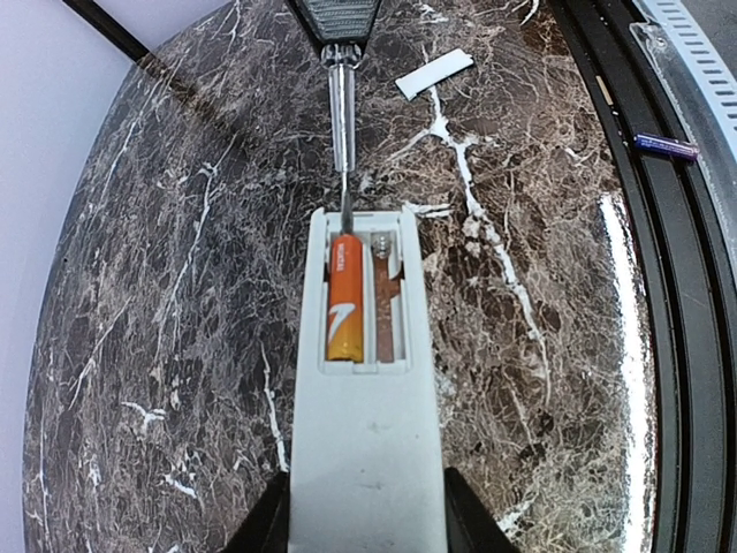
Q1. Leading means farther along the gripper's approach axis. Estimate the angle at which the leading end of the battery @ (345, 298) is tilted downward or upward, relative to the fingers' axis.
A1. 32 degrees up.

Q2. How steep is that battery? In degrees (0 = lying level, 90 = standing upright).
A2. 12 degrees.

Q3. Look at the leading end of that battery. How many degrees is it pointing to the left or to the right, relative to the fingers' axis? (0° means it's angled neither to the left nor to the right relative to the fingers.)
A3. 1 degree left.

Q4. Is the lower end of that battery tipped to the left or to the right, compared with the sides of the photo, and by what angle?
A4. 0 degrees.

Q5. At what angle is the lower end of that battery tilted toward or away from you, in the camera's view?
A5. 33 degrees toward.

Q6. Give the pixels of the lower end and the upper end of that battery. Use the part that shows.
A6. (346, 362) and (345, 234)

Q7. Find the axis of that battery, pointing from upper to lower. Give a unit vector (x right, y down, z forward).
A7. [0.04, 0.82, -0.57]

